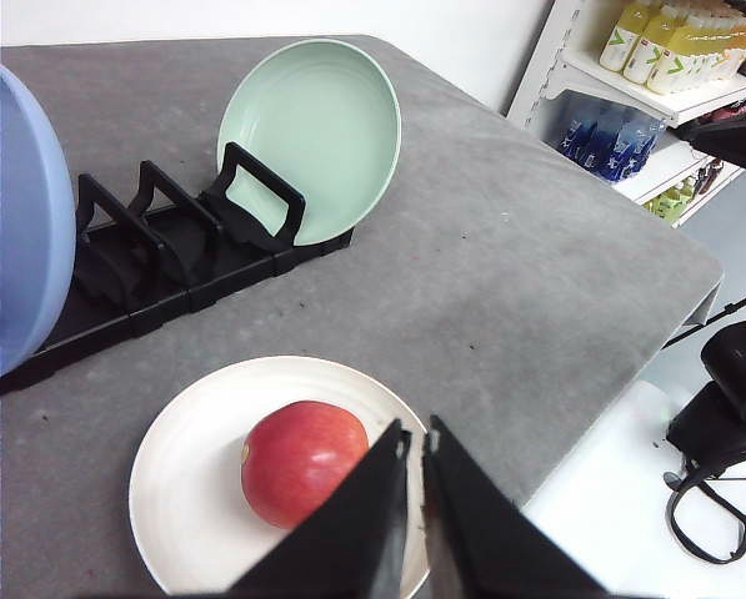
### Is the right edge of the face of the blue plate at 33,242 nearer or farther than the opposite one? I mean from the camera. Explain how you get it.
Normal (right, down, forward): x=-0.66, y=0.07, z=-0.74
Result: nearer

